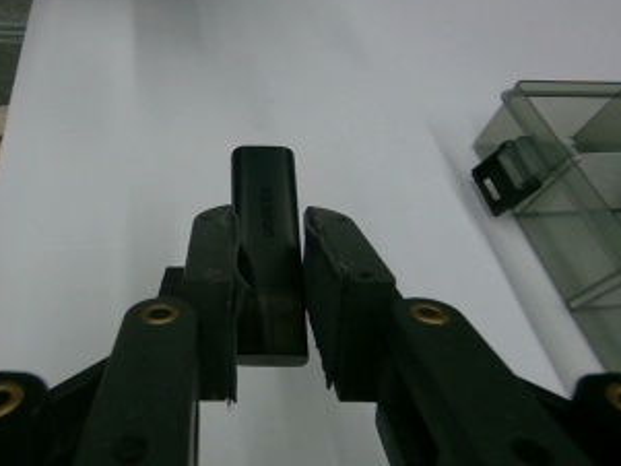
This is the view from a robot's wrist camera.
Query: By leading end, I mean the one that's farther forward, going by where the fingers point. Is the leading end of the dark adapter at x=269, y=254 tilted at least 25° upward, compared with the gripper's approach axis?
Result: yes
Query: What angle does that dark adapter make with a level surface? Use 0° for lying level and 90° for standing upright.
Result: 4°
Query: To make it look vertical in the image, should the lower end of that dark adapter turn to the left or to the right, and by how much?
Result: turn it 2° left
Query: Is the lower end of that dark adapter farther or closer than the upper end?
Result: closer
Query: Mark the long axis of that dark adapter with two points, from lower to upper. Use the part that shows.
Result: x=274, y=365 and x=265, y=146
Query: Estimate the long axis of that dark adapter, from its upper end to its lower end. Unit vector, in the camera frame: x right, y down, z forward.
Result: (0.08, 0.87, -0.49)
